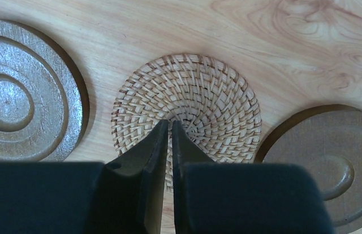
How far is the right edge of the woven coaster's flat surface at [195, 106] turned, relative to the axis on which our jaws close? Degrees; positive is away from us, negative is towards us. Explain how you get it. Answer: Normal (right, down, forward): [0.03, 0.31, -0.95]
Line between the fingertips: [1.00, 0.00, 0.01]
Result: 1
